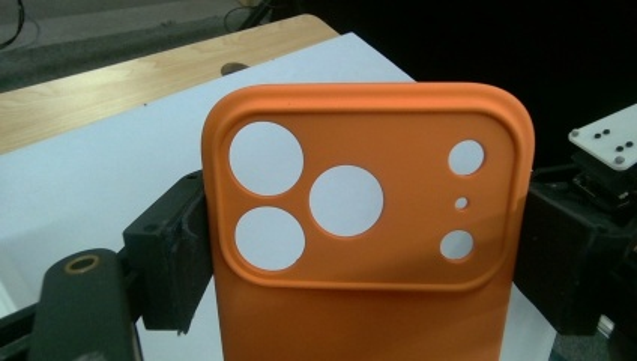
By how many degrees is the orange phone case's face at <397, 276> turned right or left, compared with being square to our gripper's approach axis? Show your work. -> Normal (right, down, forward): x=-0.04, y=0.23, z=-0.97
Fingers: x=0.00, y=-0.32, z=0.95
Result: left by 2°
